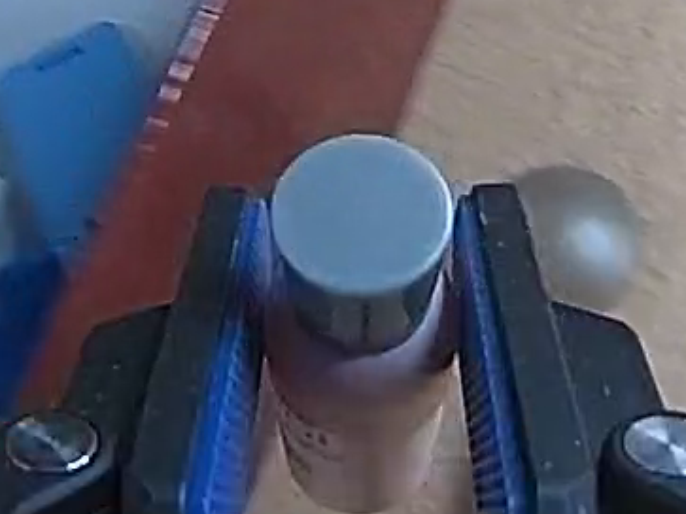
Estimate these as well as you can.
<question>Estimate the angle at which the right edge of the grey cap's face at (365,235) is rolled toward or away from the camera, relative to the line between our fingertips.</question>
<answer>1 deg toward</answer>
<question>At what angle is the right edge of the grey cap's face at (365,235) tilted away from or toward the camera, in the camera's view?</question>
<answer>0 deg</answer>
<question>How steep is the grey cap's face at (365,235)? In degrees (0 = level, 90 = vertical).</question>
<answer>16 deg</answer>
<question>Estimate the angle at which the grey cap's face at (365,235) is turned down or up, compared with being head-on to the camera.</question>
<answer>31 deg up</answer>
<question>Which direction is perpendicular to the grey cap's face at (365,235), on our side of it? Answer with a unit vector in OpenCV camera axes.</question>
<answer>x=-0.02, y=-0.50, z=-0.87</answer>
